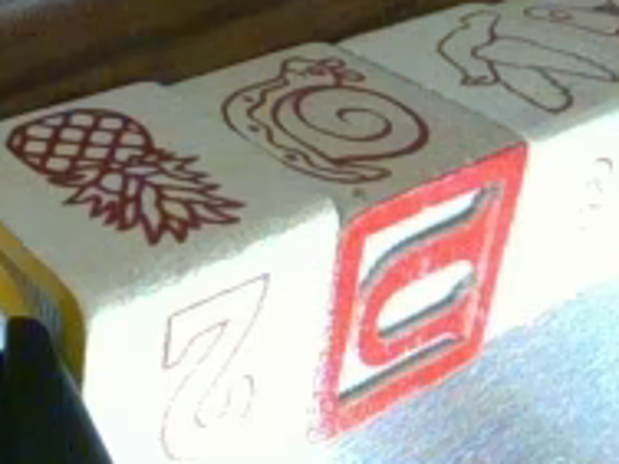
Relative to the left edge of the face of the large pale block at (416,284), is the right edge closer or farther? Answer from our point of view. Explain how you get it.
Normal (right, down, forward): x=0.69, y=0.49, z=-0.53
Result: farther
